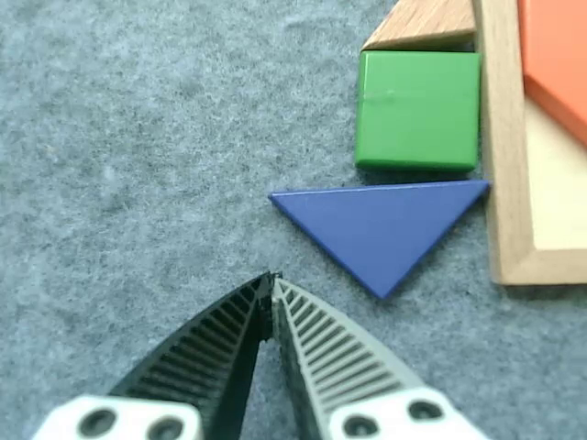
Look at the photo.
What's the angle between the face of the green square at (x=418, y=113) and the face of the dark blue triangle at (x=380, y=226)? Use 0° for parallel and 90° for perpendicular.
1°.
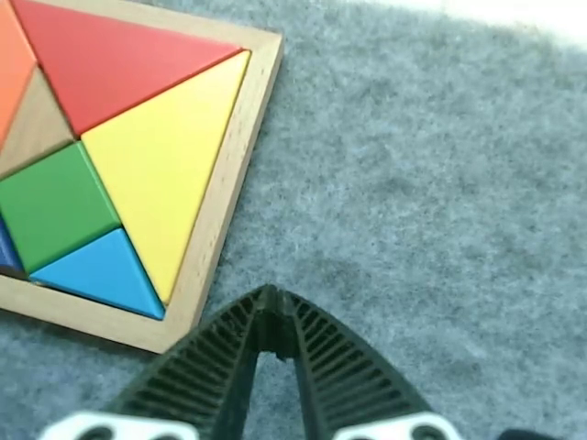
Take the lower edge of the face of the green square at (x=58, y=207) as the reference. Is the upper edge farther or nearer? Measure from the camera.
Farther.
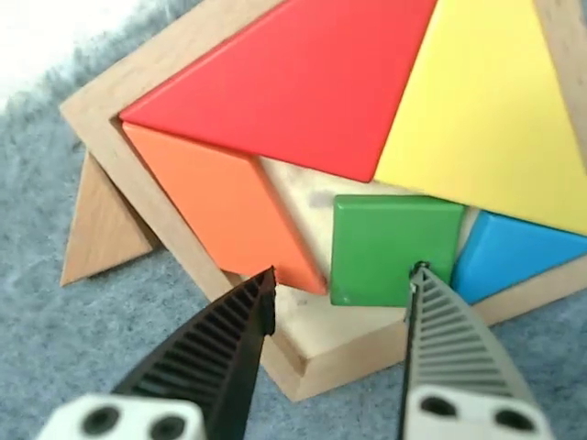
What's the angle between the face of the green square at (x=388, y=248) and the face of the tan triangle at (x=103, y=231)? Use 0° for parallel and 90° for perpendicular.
2°.
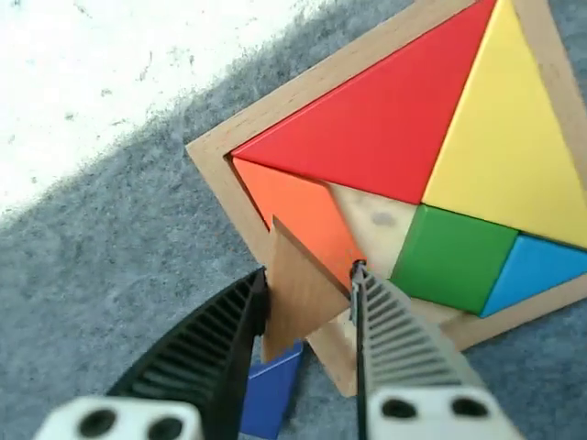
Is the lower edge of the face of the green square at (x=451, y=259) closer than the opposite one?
No.
